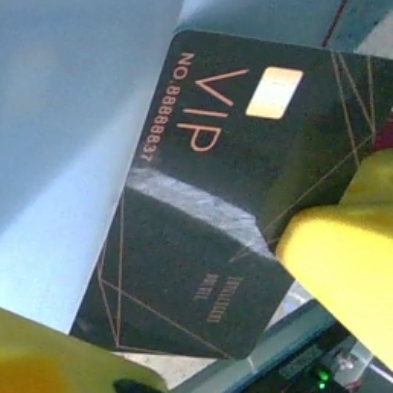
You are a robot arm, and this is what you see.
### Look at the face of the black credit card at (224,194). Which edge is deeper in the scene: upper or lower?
The lower edge

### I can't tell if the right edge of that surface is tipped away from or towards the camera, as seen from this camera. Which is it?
Away from the camera

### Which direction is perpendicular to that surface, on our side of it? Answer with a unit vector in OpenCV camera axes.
(0.50, 0.57, -0.65)

